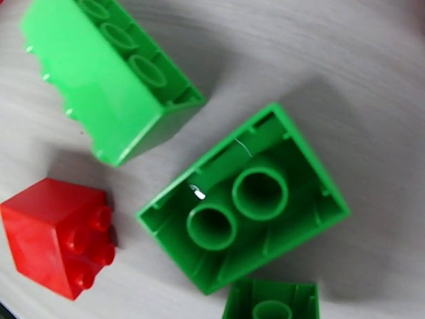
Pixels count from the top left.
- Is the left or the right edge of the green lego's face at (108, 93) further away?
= The left edge
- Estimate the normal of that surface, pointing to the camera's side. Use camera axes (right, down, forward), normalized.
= x=-0.25, y=0.22, z=-0.94
